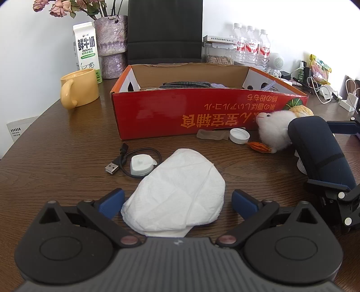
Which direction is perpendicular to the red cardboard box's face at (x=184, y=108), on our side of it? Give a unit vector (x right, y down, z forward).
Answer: [0.17, 0.64, -0.75]
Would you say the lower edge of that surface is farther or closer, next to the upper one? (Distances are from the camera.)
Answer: farther
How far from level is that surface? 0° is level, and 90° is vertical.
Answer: 87 degrees
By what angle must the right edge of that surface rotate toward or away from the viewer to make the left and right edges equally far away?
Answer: turn it toward the viewer by 12 degrees
